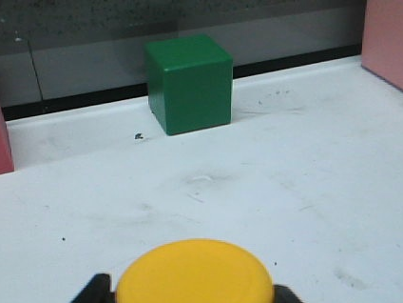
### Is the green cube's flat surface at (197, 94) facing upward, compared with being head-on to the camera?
No.

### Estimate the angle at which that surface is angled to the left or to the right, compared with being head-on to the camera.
To the right by 20°.

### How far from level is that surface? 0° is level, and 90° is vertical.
89°.

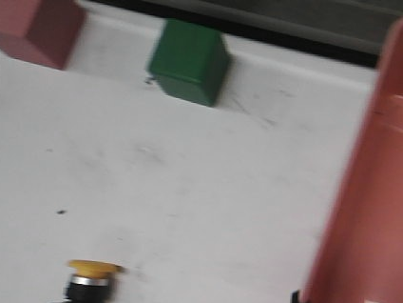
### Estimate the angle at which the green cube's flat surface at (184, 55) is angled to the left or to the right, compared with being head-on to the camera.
To the left by 19°.

